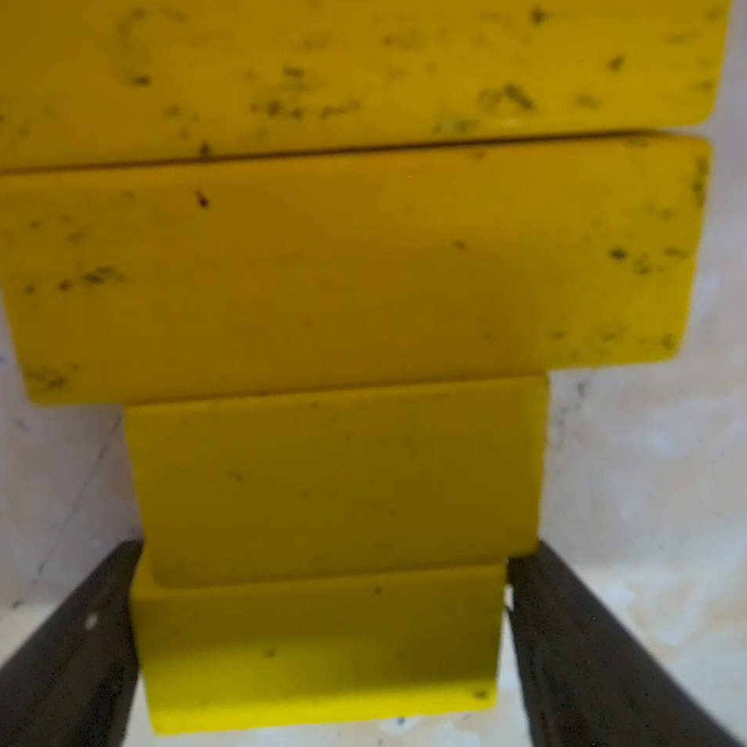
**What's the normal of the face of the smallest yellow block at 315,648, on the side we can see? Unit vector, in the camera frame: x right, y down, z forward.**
x=0.12, y=0.46, z=-0.88

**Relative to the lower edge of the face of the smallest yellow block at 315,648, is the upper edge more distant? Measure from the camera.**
nope

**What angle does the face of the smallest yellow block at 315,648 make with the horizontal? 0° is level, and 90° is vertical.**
1 degree

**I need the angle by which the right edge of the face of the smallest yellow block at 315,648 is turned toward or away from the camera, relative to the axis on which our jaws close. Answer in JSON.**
{"direction": "away", "degrees": 2}

